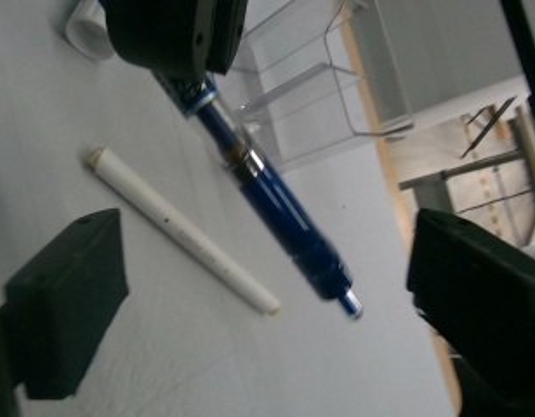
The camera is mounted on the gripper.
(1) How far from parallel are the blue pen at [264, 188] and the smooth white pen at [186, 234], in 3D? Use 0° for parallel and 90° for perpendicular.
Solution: 19°.
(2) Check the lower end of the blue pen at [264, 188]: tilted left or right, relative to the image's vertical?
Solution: Right.
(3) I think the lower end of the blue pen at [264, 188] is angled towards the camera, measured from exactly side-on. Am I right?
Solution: No.
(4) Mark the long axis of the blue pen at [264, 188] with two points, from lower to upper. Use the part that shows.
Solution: [357, 318] and [172, 59]
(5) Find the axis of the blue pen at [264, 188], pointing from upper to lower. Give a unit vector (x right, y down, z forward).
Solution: [0.57, 0.79, 0.23]
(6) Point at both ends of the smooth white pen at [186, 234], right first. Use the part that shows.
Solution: [277, 312] and [93, 153]
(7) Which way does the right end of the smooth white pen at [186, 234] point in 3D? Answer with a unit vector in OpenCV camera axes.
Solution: [0.59, 0.63, 0.51]
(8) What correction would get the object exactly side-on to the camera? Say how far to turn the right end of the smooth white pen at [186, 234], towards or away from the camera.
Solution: Turn it towards the camera by 27°.
